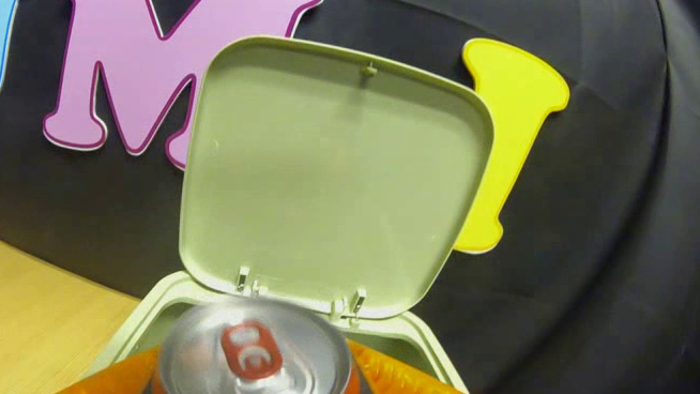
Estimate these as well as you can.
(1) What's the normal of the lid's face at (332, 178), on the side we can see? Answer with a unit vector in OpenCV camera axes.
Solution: x=0.12, y=0.32, z=-0.94
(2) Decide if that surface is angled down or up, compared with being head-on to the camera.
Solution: down
